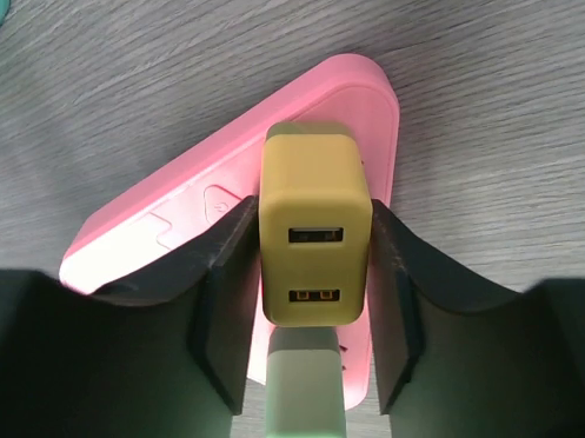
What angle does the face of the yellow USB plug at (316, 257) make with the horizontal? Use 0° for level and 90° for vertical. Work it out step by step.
Normal (right, down, forward): (-0.01, 0.55, -0.83)
Up: (-0.45, 0.50, -0.74)
Result: 26 degrees.
